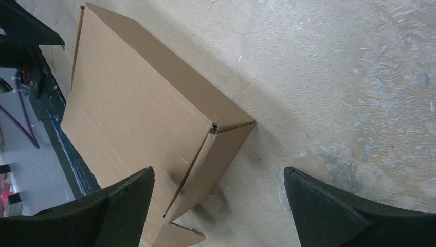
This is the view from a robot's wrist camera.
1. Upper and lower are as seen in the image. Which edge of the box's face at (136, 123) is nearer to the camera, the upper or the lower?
The upper edge.
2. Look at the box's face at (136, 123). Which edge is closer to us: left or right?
The right edge.
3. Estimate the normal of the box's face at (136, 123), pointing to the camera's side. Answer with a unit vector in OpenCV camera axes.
x=-0.59, y=0.11, z=-0.80
